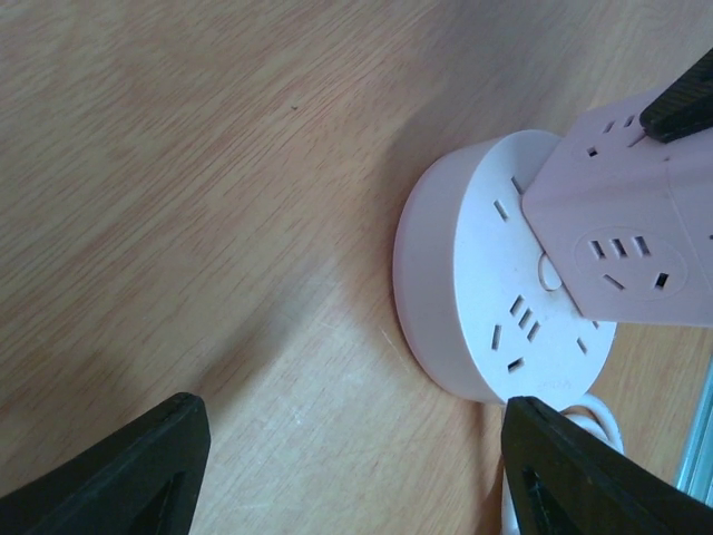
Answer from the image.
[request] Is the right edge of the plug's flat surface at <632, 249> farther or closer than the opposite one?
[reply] Closer
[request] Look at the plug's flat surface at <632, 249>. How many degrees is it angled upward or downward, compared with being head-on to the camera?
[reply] 44° down
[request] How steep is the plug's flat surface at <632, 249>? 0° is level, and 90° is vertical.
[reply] 89°
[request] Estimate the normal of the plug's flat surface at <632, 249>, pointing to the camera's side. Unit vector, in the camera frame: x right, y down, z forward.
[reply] (-0.58, 0.70, -0.42)
